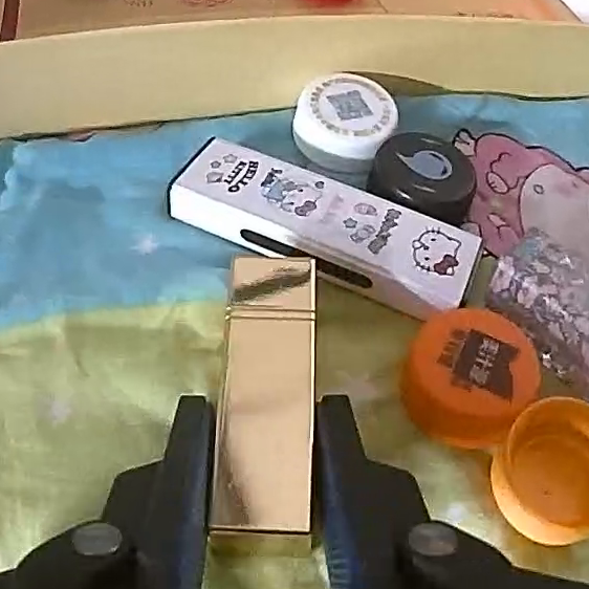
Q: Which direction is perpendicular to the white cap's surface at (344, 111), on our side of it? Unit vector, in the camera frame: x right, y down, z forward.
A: (0.10, -0.44, -0.89)
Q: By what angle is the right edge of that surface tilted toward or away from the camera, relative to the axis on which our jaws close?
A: 2° away from the camera
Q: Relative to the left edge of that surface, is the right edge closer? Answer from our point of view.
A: Nope
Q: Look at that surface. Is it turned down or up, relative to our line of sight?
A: Up
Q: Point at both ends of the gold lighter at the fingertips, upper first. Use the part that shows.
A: (271, 256) and (261, 538)
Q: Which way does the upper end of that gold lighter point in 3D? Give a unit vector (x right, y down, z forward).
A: (0.01, -0.84, 0.54)
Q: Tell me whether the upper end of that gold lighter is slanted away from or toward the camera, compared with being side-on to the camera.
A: Away from the camera
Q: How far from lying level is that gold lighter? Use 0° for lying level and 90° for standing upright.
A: 5°
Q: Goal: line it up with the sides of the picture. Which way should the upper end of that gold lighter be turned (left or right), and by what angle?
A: Turn it 2° left
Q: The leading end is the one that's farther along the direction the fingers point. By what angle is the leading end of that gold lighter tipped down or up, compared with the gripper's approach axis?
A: 38° up
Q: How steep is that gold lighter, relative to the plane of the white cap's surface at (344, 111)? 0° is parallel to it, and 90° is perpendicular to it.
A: 6°
